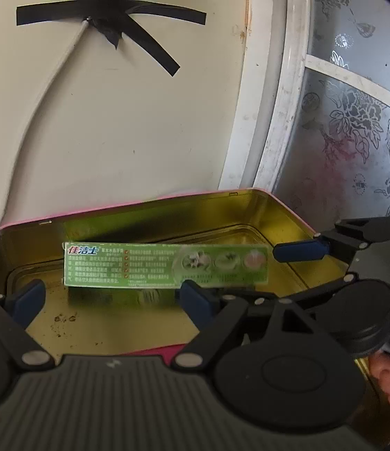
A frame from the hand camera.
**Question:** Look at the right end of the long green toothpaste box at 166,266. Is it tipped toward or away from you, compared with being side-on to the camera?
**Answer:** away

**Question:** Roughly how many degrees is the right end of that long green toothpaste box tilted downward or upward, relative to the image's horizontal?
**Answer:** 0 deg

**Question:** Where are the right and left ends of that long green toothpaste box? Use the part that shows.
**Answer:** 268,264 and 62,263

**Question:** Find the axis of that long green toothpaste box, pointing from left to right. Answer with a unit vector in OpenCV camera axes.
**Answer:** [0.96, 0.03, 0.28]

